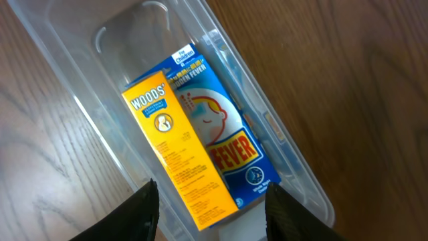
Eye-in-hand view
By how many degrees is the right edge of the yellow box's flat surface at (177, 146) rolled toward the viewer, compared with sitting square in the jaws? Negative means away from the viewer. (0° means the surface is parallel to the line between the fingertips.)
-3
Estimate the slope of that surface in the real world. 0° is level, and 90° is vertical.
2°.
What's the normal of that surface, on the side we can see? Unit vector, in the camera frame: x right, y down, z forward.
(0.06, 0.07, -1.00)
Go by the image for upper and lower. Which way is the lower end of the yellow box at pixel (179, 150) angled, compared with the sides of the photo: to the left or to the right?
To the right.
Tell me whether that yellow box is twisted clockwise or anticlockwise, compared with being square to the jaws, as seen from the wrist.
Anticlockwise.
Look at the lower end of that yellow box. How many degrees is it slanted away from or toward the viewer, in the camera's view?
Away from the viewer by 8°.
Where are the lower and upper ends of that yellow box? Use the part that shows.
(221, 221) and (139, 81)
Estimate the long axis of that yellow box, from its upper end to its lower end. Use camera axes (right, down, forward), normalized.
(0.49, 0.87, 0.09)
